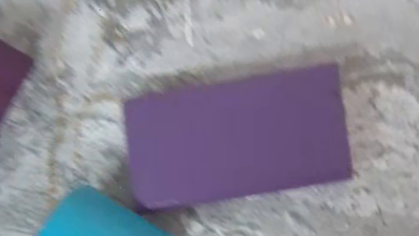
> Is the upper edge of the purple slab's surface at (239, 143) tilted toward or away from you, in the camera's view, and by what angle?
5° away.
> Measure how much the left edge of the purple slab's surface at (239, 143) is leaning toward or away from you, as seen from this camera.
5° away.
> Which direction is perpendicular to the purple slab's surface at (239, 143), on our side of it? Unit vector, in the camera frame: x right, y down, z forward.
[-0.13, -0.12, -0.98]
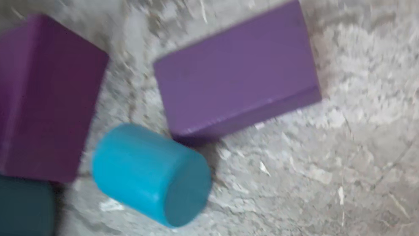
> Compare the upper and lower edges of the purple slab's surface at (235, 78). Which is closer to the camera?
Lower.
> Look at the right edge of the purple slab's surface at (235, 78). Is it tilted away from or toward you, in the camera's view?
Toward.
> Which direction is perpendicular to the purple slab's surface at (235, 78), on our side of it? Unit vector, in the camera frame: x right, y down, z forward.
[-0.48, -0.24, -0.84]
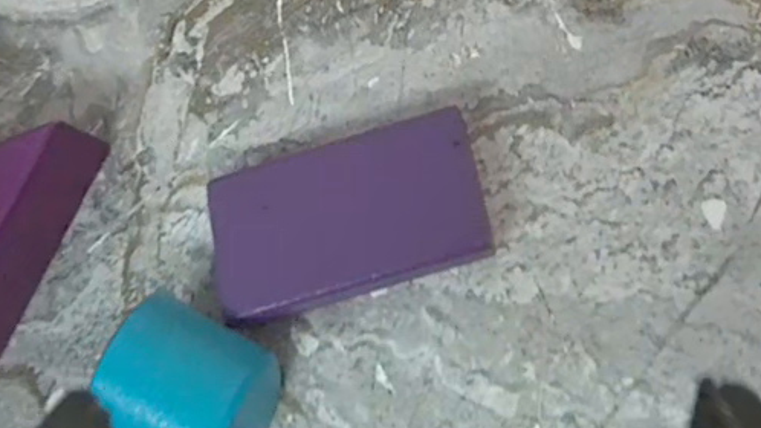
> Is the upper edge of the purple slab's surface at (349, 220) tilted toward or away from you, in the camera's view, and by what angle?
8° away.
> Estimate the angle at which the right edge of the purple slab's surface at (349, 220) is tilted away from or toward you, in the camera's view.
14° toward.
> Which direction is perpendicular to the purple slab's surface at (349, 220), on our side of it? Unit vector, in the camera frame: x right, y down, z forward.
[-0.22, -0.13, -0.97]
